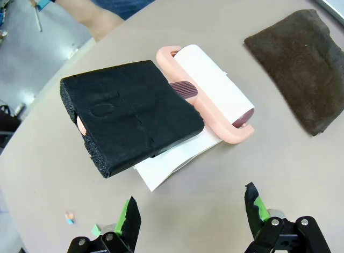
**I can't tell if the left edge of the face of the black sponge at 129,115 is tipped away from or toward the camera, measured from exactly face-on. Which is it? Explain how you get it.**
Normal (right, down, forward): (0.37, -0.55, -0.75)
Result: Toward the camera

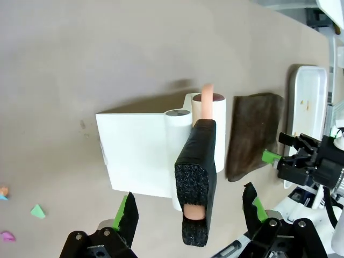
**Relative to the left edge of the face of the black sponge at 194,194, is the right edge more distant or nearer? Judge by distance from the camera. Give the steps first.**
Normal (right, down, forward): (-0.21, 0.34, -0.92)
Result: Nearer

